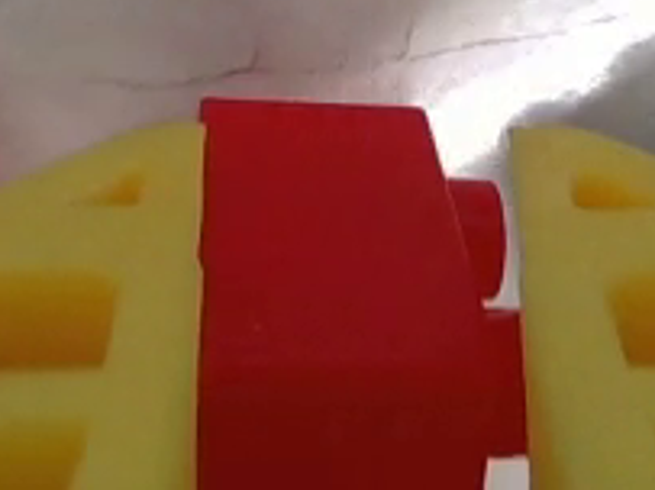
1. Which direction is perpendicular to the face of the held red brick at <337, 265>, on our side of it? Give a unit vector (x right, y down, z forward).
x=0.04, y=-0.81, z=-0.59
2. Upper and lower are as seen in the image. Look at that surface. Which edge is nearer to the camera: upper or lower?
lower
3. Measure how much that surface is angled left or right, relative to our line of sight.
4 deg right
